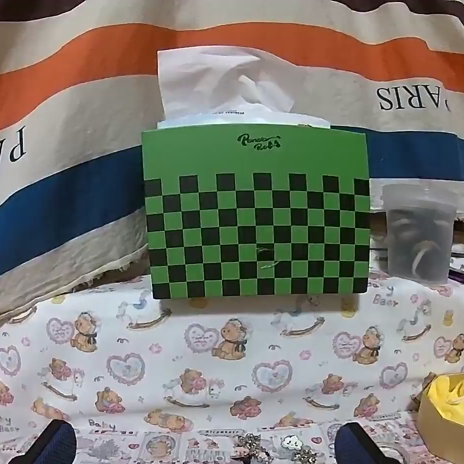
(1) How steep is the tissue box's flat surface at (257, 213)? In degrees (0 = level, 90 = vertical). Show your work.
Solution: Normal (right, down, forward): (0.05, 0.04, -1.00)
Up: (-0.01, -1.00, 0.01)
Result: 87 degrees.
